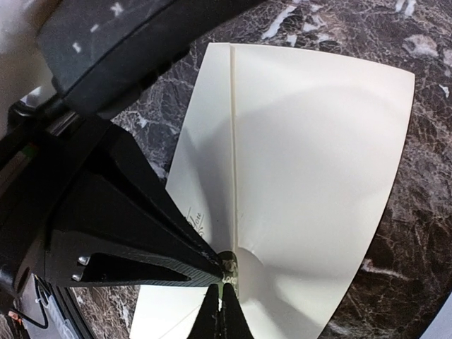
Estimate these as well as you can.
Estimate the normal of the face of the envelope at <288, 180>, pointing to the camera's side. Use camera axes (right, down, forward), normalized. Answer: (-0.52, -0.08, -0.85)
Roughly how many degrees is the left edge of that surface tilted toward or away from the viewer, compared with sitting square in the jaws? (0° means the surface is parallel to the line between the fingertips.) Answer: Away from the viewer by 32 degrees.
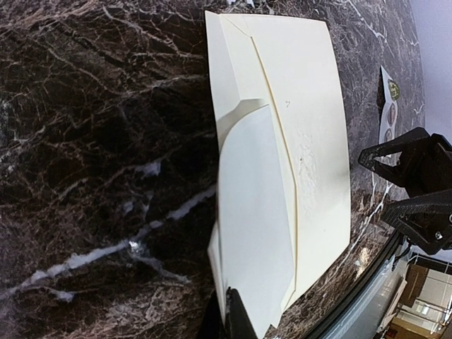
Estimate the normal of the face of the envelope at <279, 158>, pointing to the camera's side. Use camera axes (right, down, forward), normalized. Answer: (0.61, 0.11, -0.79)
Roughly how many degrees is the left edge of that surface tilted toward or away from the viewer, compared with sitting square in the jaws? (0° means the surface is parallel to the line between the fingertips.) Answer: Toward the viewer by 37 degrees.
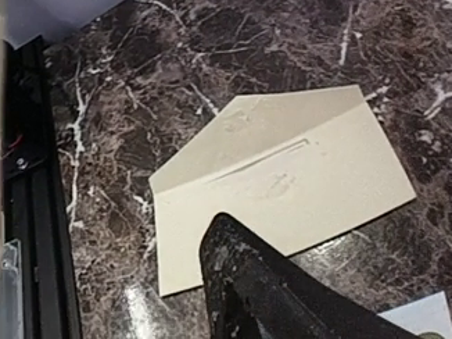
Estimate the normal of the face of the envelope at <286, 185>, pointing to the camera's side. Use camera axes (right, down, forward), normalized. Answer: (-0.30, -0.54, -0.79)
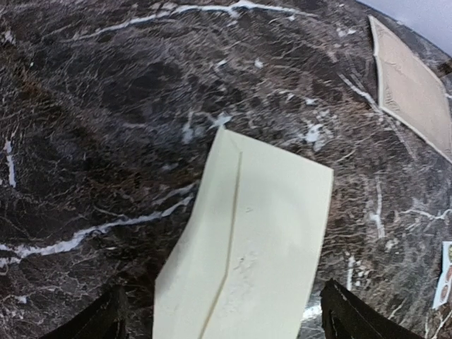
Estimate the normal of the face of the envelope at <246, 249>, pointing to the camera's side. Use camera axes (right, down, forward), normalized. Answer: (0.29, -0.16, -0.94)
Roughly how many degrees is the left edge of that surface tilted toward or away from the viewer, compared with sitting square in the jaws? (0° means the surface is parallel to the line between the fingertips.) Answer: Toward the viewer by 16 degrees.
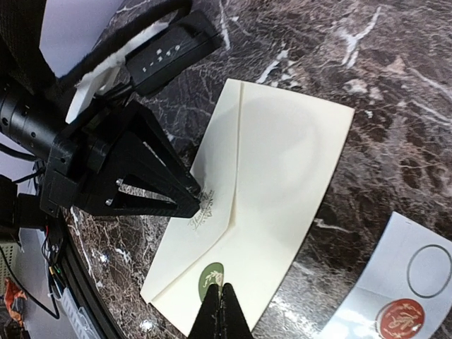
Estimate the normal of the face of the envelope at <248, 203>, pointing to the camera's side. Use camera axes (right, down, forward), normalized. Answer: (-0.50, -0.18, -0.85)
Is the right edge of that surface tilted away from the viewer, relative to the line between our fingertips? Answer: No.
